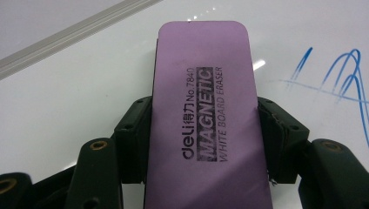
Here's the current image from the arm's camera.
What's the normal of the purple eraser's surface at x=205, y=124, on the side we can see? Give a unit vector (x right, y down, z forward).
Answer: (-0.01, -0.35, -0.94)
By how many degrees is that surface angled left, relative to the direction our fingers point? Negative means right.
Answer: 1
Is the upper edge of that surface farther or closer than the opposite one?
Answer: farther
